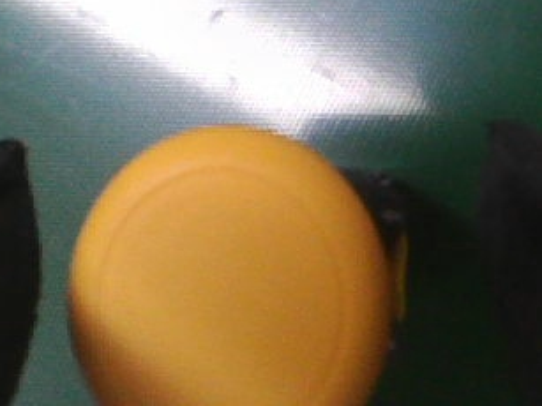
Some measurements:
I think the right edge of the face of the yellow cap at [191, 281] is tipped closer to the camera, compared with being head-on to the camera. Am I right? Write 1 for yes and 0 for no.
1

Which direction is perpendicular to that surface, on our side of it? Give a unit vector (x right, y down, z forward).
[-0.20, -0.07, -0.98]

